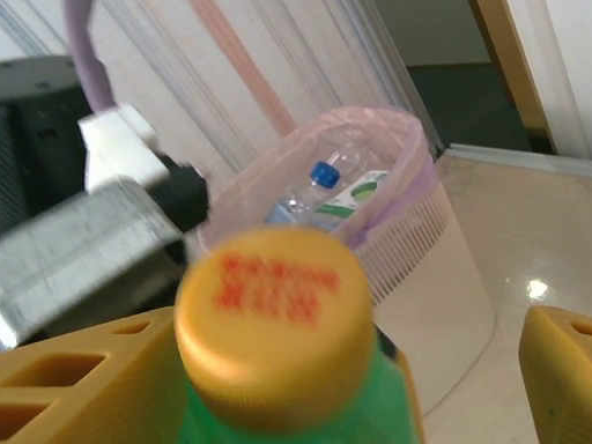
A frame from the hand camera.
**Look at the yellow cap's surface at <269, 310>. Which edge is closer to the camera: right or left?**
Right.

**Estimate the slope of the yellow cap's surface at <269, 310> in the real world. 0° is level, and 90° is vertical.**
28 degrees.

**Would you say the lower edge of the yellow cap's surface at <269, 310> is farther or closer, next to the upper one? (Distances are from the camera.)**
Closer.

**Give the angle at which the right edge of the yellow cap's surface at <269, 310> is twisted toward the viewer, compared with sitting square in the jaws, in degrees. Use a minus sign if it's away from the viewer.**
1

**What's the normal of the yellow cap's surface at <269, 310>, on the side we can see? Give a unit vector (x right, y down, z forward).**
(-0.13, -0.63, -0.77)

